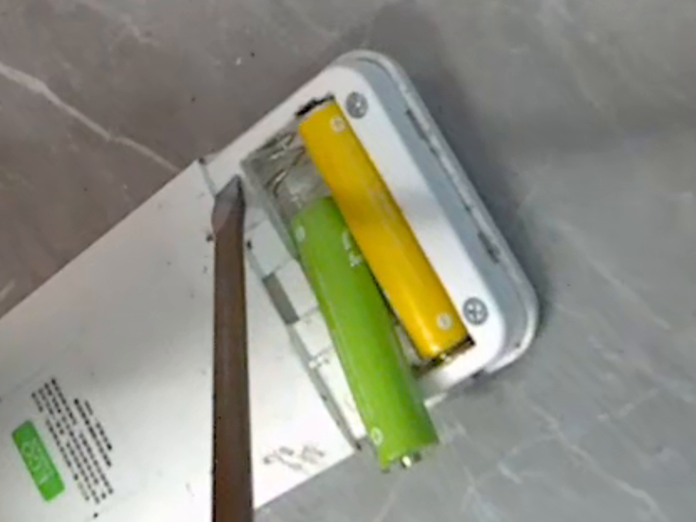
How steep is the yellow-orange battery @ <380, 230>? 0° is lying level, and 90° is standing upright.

13°.

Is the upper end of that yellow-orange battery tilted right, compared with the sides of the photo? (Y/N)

N

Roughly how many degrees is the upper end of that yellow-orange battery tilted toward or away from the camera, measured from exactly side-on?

5° away from the camera.

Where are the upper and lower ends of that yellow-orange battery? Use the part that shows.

<312, 109> and <450, 354>

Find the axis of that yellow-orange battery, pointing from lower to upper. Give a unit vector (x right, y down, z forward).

[-0.51, -0.86, 0.08]

